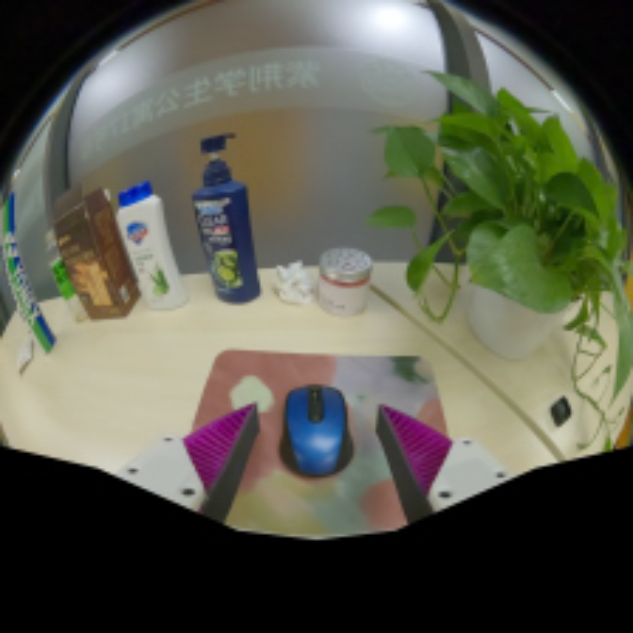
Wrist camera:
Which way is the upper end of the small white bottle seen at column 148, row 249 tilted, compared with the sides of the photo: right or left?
left
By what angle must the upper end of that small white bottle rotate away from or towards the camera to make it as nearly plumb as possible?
turn it towards the camera by 1 degree
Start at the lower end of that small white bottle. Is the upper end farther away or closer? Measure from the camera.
closer
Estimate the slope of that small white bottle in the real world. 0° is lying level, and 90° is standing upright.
89 degrees
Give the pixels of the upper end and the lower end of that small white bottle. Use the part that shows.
column 133, row 187 and column 171, row 310
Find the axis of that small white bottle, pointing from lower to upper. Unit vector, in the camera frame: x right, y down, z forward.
(0.00, -0.75, -0.66)
